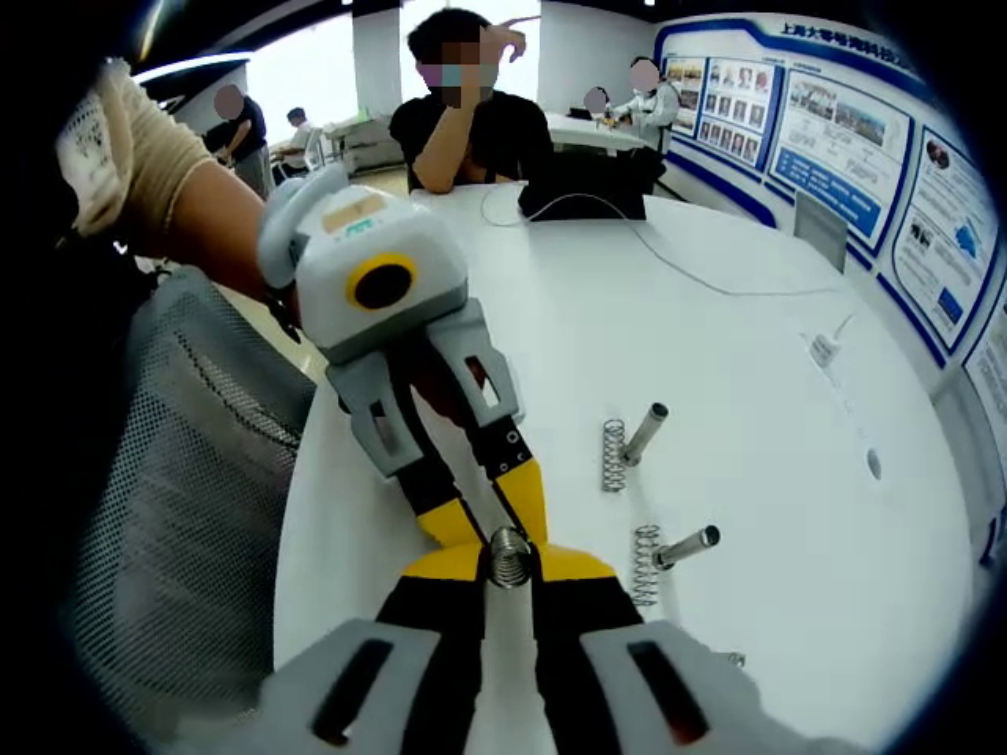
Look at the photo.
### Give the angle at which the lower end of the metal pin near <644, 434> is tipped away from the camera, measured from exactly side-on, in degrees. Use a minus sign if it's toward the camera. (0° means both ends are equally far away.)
53

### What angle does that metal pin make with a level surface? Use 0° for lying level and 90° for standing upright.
89°.

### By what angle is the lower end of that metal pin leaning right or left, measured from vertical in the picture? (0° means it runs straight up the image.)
33° left.

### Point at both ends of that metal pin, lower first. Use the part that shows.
<625, 463> and <662, 405>

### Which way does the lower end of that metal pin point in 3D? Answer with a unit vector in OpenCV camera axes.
[0.00, 0.65, 0.76]

